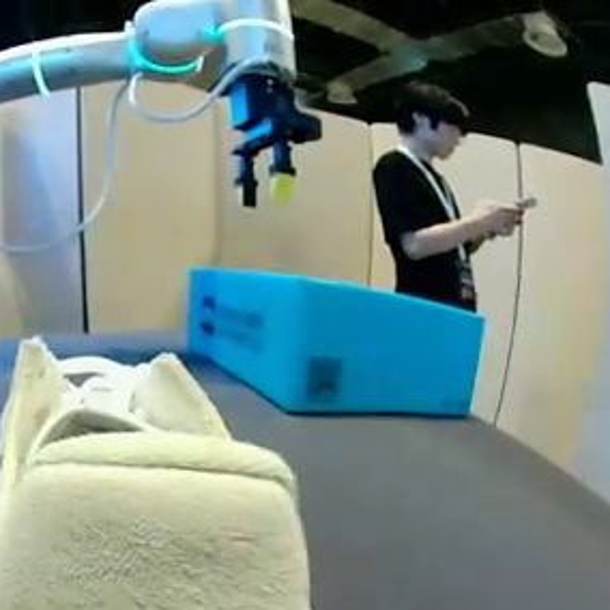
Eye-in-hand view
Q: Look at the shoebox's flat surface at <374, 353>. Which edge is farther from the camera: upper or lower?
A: lower
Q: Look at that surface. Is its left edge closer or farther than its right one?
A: closer
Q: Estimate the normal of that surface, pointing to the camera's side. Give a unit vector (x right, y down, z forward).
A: x=0.52, y=0.10, z=-0.85
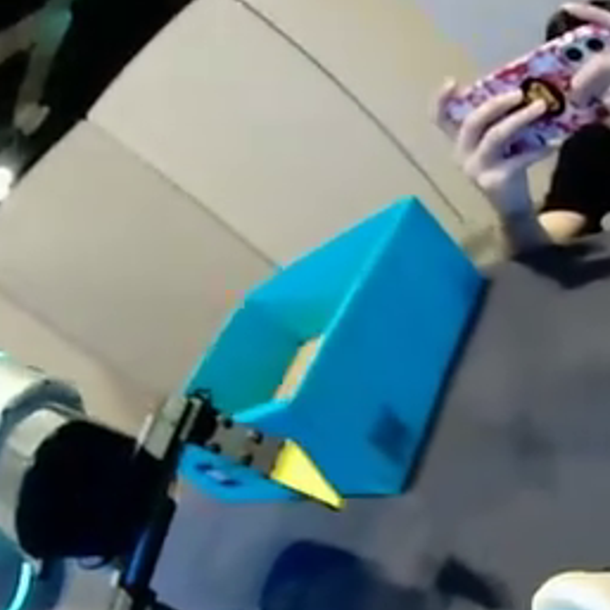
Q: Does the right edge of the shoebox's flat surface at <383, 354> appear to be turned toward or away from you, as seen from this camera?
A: away
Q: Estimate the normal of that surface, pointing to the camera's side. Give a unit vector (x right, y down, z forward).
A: x=0.58, y=-0.29, z=-0.76
